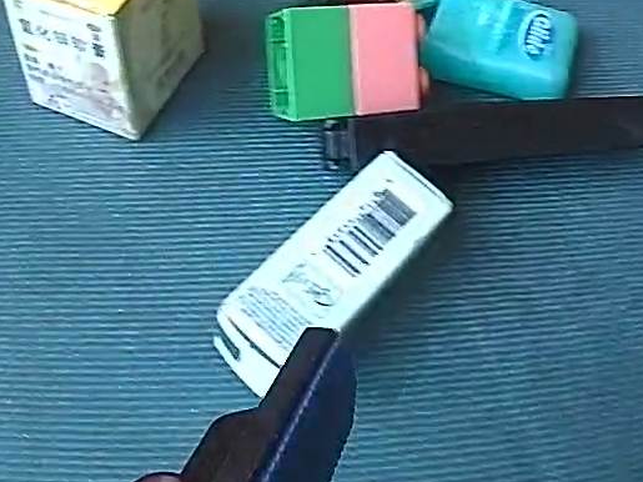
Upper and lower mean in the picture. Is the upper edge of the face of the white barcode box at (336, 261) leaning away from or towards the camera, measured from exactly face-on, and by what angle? 27° away from the camera
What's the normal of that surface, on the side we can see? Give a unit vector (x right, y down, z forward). (0.14, -0.46, -0.87)
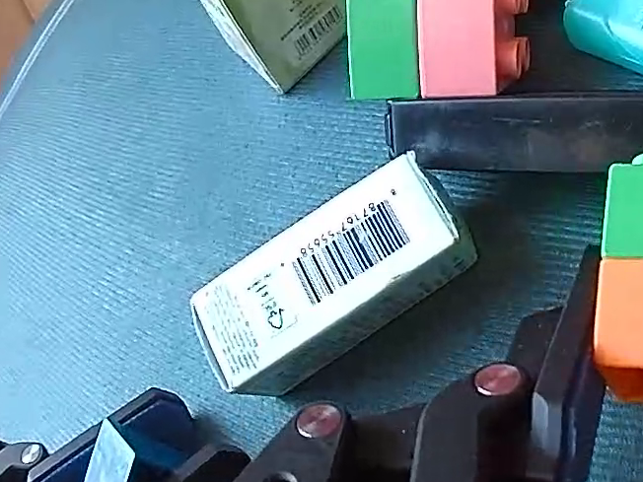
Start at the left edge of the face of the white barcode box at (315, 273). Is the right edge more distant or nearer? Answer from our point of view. Nearer
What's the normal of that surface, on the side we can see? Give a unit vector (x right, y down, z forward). (-0.43, -0.28, -0.86)
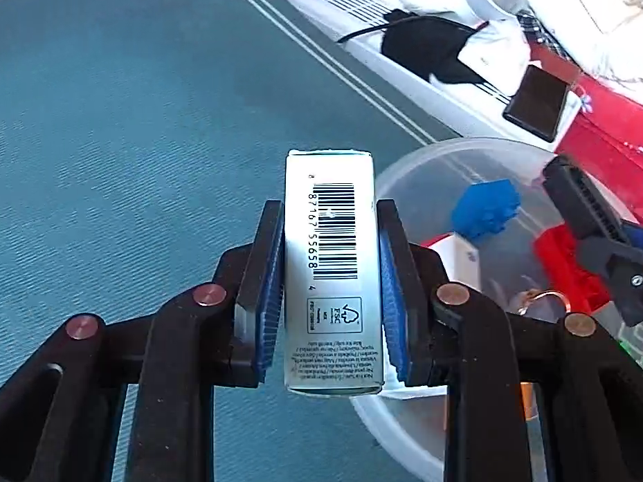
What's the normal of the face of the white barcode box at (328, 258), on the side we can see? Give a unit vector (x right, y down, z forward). (-0.01, -0.21, -0.98)
